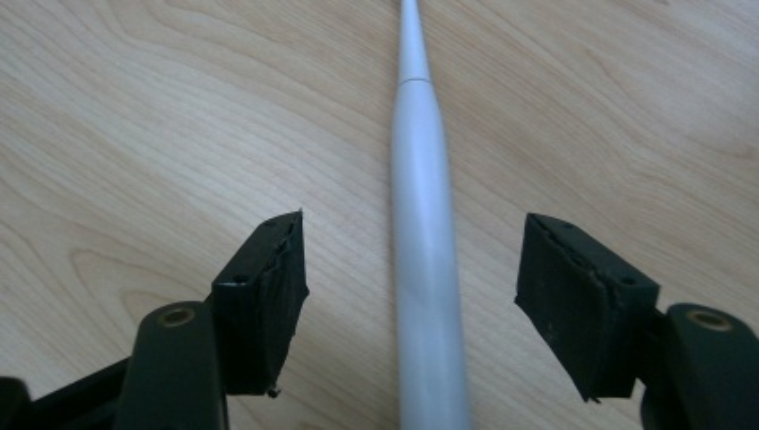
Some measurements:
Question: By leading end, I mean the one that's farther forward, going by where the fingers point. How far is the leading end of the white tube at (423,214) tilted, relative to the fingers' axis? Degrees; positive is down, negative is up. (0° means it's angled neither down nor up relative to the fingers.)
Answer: -56

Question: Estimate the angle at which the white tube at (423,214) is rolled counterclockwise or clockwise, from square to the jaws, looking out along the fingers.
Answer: 2 degrees counterclockwise

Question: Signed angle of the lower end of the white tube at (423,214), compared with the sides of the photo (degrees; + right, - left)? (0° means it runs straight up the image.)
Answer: 4

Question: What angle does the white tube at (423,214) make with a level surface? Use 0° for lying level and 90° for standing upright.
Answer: 1 degree

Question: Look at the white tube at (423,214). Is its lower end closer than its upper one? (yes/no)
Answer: yes

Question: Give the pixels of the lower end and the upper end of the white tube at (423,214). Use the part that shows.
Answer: (437,429) and (409,0)

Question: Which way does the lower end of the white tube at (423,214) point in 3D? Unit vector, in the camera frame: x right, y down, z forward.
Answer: [0.03, 0.96, -0.28]

